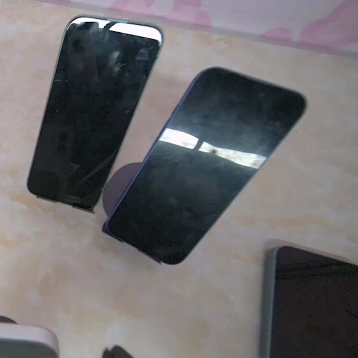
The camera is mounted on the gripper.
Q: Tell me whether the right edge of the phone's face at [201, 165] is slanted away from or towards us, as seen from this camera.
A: Away from us
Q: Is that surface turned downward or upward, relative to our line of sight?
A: Downward
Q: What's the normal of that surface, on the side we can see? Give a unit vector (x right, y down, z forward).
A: x=0.19, y=0.20, z=-0.96
